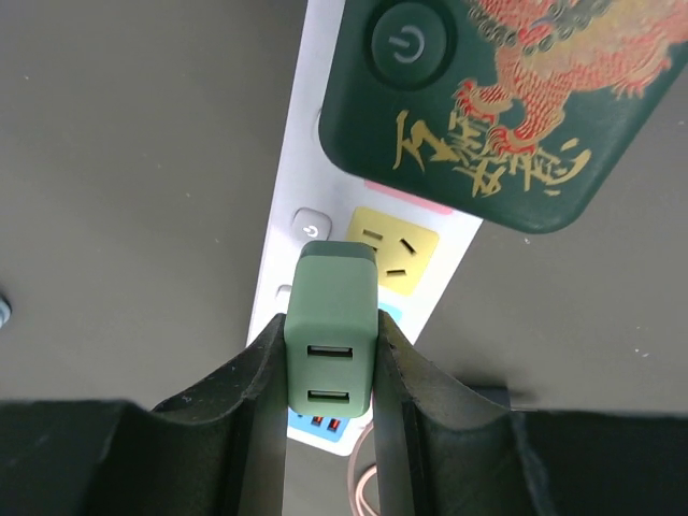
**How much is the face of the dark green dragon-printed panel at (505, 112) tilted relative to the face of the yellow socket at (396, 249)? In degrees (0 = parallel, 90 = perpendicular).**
1 degree

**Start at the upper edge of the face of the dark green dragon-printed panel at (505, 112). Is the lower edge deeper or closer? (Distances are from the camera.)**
deeper

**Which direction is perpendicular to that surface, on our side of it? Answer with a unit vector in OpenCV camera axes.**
(-0.21, 0.56, -0.80)

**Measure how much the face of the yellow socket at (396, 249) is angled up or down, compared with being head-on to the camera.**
down by 34 degrees

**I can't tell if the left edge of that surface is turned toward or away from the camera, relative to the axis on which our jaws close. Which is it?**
away from the camera

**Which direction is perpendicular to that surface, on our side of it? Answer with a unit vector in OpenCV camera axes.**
(-0.21, 0.57, -0.80)

